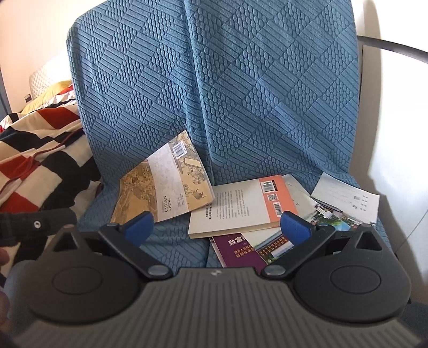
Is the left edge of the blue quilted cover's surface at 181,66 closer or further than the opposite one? Further
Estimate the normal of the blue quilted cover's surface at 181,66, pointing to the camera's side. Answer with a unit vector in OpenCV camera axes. x=-0.19, y=0.52, z=-0.83
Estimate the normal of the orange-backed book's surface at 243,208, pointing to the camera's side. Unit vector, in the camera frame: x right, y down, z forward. x=-0.20, y=-0.82, z=-0.54
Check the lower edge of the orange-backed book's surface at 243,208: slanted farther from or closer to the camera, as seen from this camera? Closer to the camera
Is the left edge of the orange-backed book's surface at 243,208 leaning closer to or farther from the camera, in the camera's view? Farther from the camera
